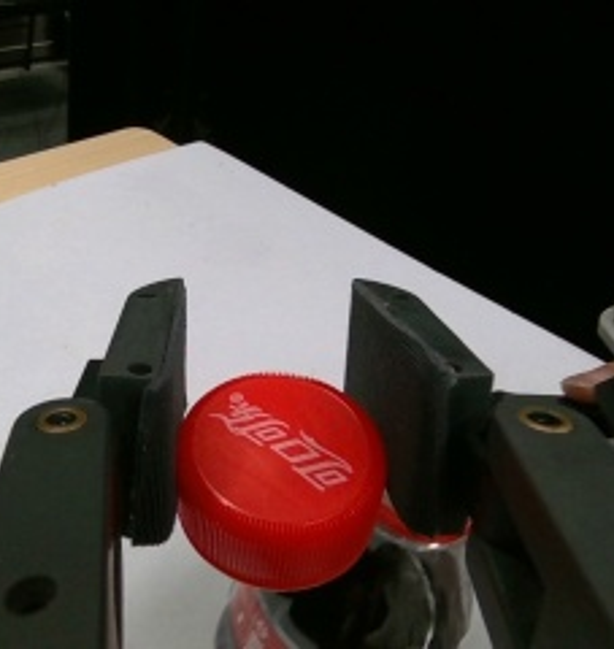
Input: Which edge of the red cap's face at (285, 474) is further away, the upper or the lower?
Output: Upper.
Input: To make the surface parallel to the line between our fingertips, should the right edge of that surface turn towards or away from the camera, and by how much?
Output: Turn it towards the camera by 2°.
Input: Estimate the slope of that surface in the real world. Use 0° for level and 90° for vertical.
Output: 9°.
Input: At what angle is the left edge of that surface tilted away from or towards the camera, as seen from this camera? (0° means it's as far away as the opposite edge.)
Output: Towards by 8°.
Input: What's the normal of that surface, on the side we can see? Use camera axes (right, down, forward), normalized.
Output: [0.11, -0.80, -0.58]
